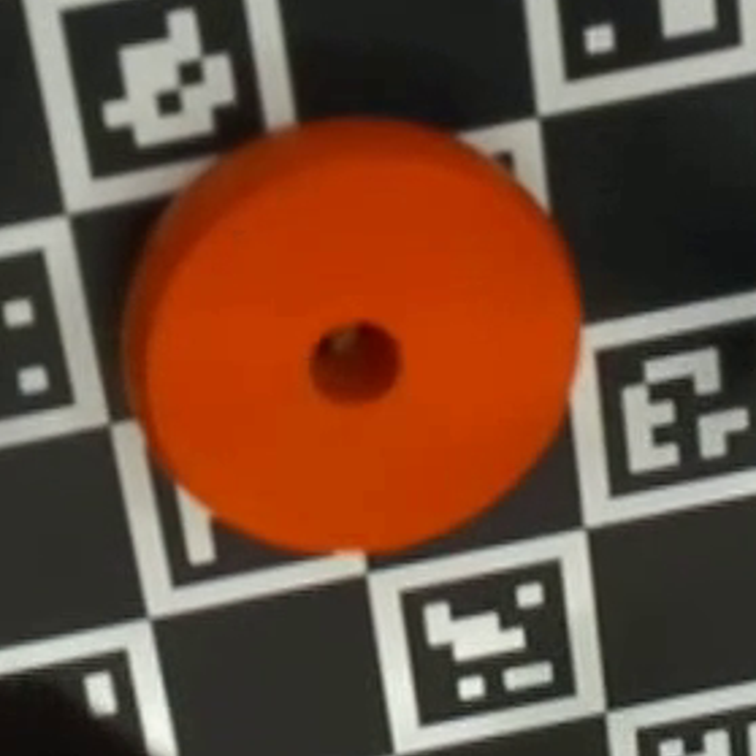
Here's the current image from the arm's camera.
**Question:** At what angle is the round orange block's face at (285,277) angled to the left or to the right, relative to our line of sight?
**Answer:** right by 11 degrees

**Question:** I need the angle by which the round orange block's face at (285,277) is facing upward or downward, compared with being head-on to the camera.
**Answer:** down by 23 degrees

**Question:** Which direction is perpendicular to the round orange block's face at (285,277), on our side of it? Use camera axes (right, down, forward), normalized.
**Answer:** [0.21, 0.44, -0.87]

